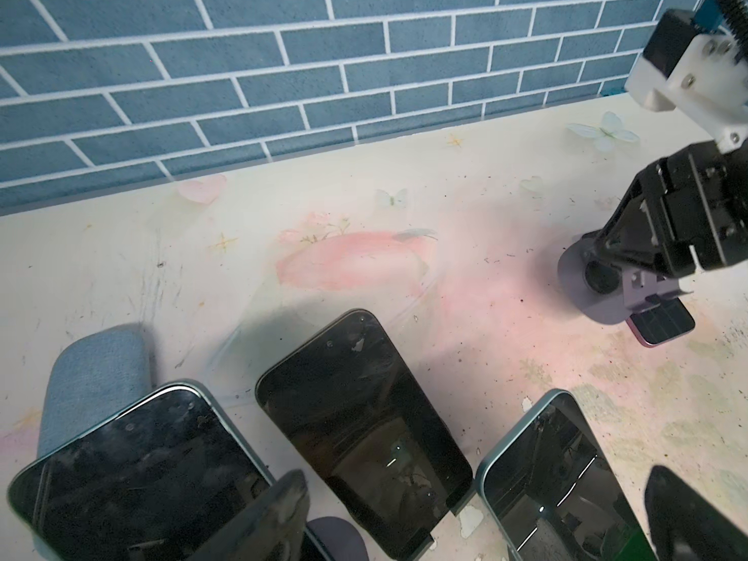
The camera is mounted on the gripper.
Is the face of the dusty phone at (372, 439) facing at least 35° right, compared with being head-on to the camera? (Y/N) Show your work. Normal (right, down, forward): (0.24, 0.05, -0.97)
Result: N
